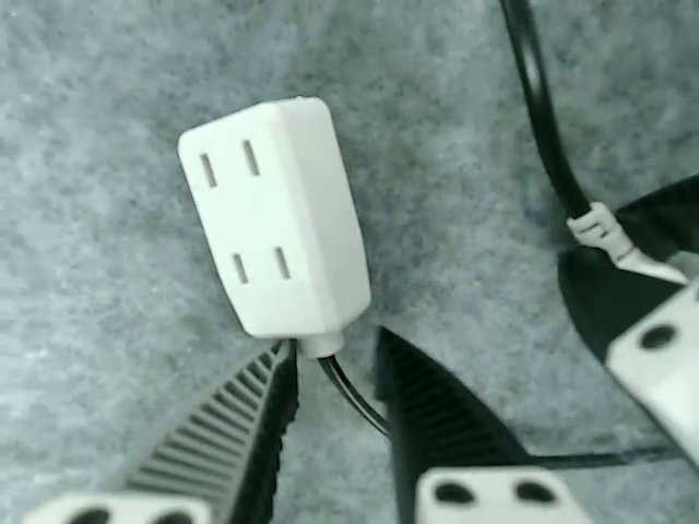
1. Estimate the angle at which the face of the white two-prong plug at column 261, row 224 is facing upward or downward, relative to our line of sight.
17 deg down.
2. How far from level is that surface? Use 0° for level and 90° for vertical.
33 deg.
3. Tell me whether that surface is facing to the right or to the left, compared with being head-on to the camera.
Left.
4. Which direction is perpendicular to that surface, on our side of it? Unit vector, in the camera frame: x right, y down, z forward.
[-0.48, 0.29, -0.83]
